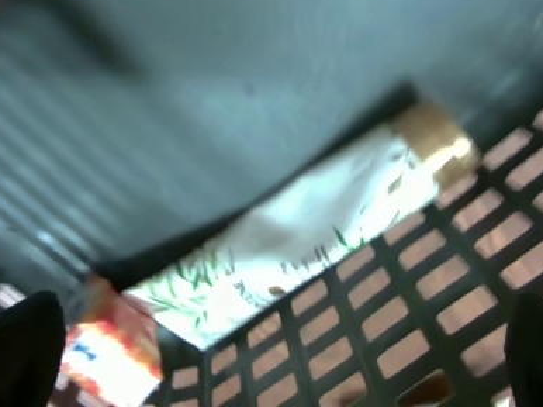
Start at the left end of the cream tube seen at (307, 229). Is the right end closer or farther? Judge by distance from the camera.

Closer.

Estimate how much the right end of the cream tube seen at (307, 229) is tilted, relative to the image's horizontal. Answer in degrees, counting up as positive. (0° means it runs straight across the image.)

35

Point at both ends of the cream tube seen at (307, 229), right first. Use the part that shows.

(457, 124) and (152, 336)

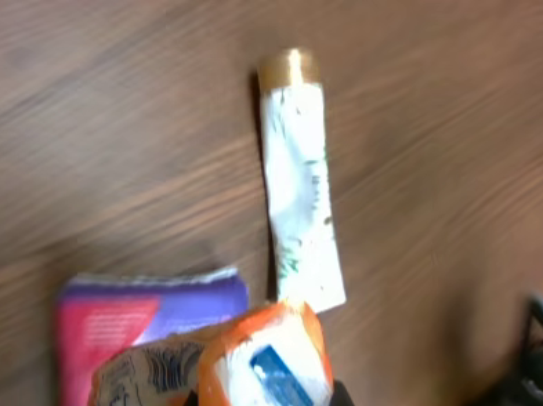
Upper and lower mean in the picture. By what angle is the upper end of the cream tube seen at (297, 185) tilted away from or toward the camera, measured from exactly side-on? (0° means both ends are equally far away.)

Toward by 4 degrees.

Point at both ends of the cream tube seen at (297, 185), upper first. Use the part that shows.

(284, 50) and (309, 312)

